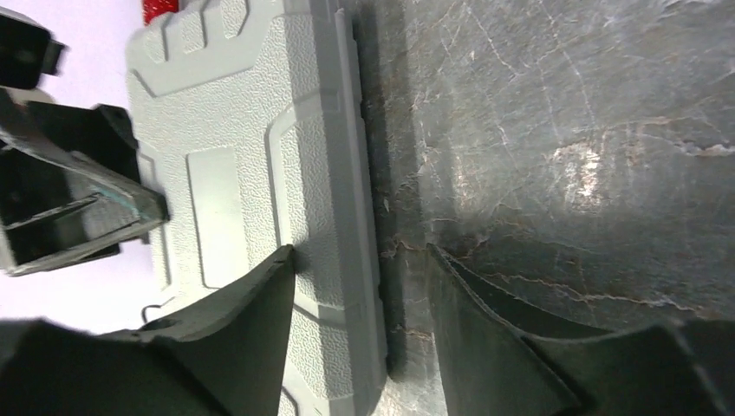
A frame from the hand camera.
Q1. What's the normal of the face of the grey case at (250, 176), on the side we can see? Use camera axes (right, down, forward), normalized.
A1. x=-0.55, y=0.11, z=-0.83

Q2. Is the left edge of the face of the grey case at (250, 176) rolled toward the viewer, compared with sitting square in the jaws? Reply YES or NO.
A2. NO

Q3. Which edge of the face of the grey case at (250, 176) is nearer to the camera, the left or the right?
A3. Right.

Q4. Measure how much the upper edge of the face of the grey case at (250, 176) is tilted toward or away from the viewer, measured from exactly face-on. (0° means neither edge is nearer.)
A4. Toward by 4 deg.

